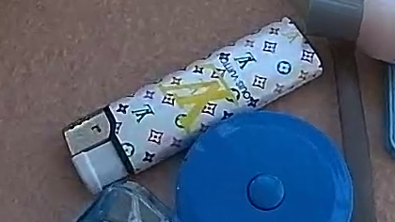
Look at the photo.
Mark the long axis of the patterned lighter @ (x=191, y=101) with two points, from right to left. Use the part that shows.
(x=308, y=38) and (x=73, y=164)
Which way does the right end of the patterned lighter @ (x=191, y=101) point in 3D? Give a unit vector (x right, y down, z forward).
[0.87, -0.47, 0.17]
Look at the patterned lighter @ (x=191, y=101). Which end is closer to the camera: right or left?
the left end
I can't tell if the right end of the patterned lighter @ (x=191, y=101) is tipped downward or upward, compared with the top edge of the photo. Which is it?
upward
